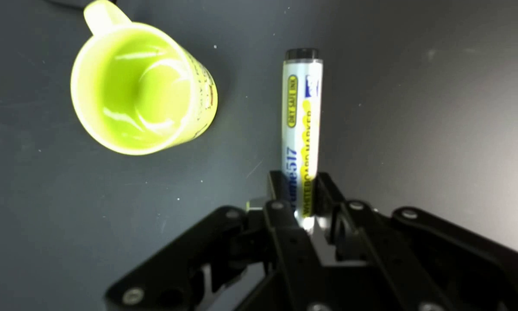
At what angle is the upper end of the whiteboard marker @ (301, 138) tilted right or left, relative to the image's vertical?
right by 1°
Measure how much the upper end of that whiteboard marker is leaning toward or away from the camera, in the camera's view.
toward by 11°
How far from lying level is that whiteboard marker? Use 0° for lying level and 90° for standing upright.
5°
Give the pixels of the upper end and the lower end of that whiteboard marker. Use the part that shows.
(302, 48) and (299, 226)
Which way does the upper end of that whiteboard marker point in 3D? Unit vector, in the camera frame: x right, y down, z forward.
(-0.01, -0.98, -0.22)
